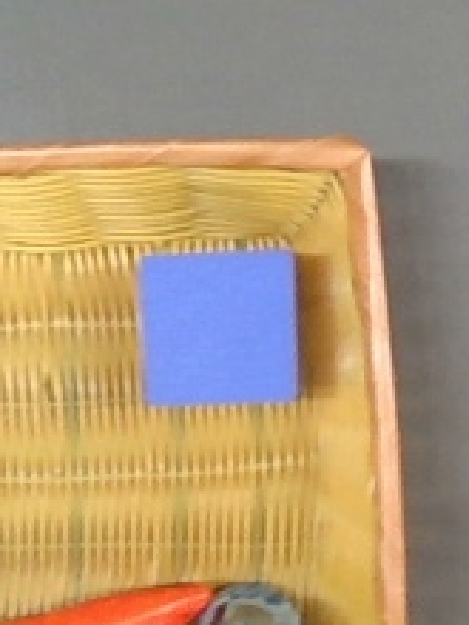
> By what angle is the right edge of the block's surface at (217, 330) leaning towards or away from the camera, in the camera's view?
towards by 8°
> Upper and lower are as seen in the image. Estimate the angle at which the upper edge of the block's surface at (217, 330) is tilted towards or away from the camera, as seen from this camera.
towards by 2°
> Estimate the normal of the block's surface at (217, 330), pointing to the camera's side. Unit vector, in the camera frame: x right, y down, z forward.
[-0.12, 0.02, -0.99]
